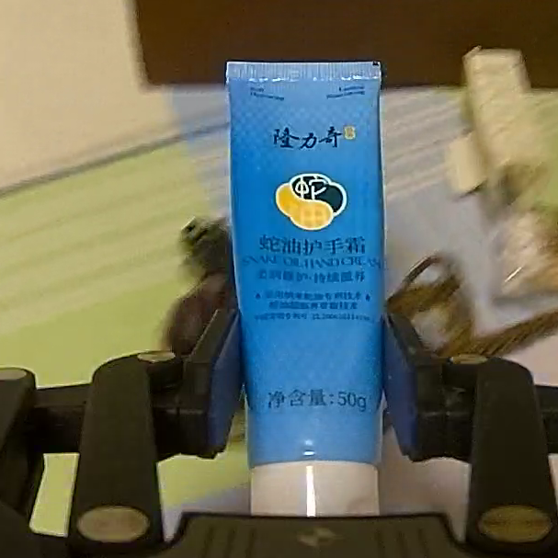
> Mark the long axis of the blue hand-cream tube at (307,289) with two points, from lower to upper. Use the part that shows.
(327,516) and (288,60)
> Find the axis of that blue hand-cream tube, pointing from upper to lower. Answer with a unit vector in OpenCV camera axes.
(0.08, 1.00, 0.06)
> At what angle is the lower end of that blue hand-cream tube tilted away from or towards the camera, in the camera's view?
5° away from the camera
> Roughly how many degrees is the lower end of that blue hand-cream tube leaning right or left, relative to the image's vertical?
5° right
